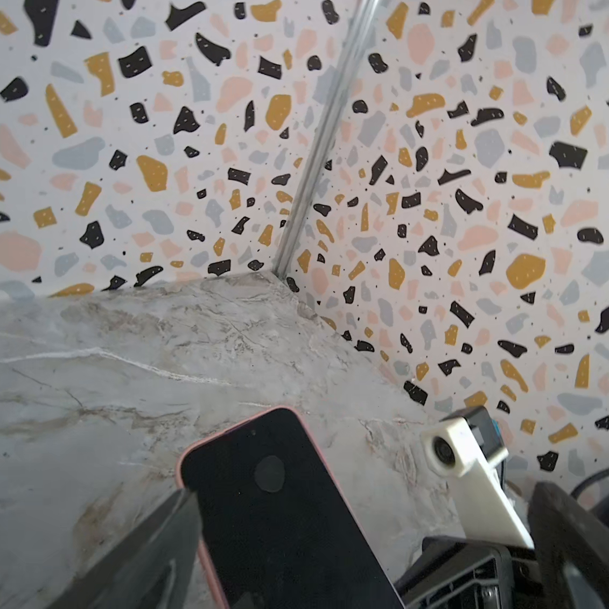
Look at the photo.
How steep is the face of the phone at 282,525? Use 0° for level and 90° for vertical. 24 degrees
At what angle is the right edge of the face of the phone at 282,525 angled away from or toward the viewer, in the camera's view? 12 degrees away
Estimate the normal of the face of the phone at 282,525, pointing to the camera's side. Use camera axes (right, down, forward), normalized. x=0.25, y=-0.54, z=-0.80
